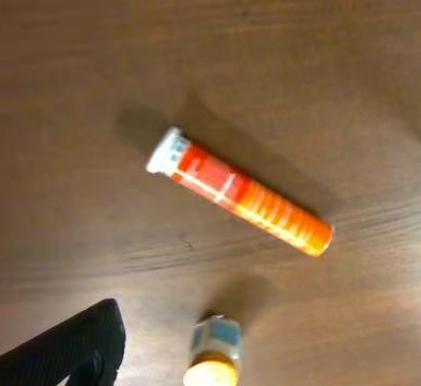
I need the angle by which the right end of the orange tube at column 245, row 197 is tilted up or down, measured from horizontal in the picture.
29 degrees down

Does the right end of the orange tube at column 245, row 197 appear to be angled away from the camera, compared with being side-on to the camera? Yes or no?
yes

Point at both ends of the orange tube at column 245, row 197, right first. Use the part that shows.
column 329, row 244 and column 156, row 147

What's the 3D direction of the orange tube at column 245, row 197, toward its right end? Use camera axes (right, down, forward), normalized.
(0.87, 0.48, 0.11)

